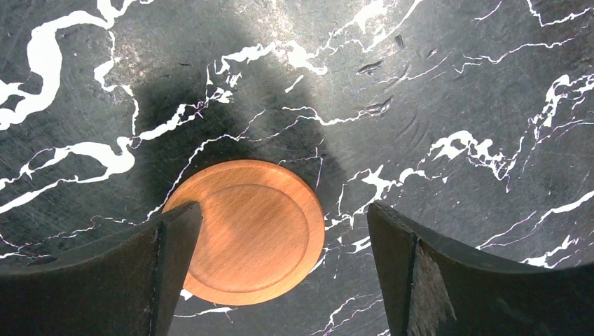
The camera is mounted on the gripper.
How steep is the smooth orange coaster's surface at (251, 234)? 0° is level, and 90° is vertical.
6°

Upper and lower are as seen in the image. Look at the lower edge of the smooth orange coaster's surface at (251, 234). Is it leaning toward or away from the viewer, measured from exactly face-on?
away

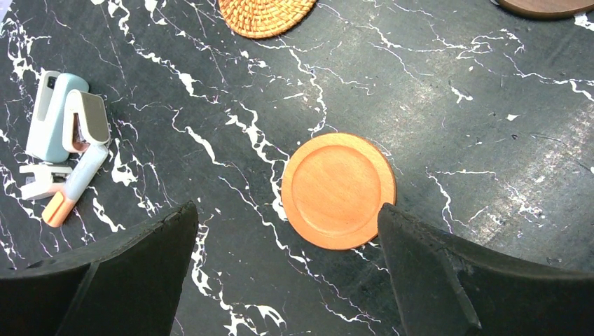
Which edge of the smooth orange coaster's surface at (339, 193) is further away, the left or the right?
left

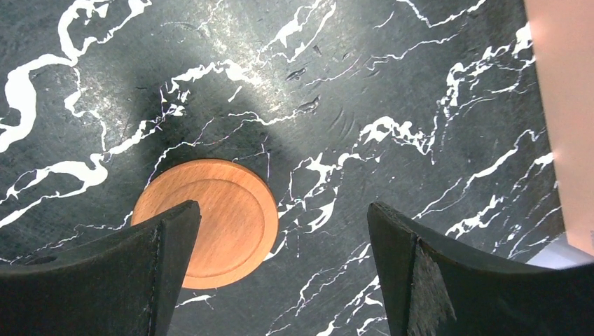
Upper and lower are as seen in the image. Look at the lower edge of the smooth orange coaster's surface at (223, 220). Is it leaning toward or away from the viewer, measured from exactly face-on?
away

